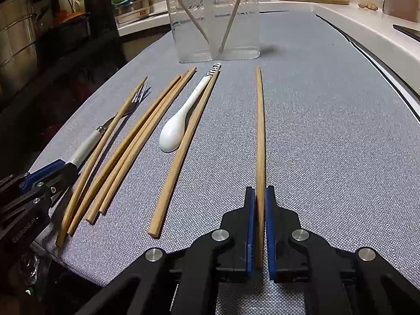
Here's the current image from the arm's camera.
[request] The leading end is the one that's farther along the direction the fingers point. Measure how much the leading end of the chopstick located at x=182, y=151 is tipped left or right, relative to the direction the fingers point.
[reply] right by 2 deg
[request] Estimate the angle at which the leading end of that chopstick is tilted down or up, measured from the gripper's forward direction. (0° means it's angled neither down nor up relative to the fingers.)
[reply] up by 27 deg
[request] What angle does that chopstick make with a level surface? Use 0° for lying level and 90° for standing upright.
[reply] 0 deg
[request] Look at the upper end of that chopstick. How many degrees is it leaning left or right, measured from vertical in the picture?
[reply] right by 22 deg
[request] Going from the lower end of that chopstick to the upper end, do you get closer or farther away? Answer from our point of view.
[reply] farther away
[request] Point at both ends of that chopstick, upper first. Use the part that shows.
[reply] x=219, y=67 and x=152, y=237
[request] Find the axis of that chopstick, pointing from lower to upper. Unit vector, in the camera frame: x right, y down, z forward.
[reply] [0.19, -0.72, 0.67]
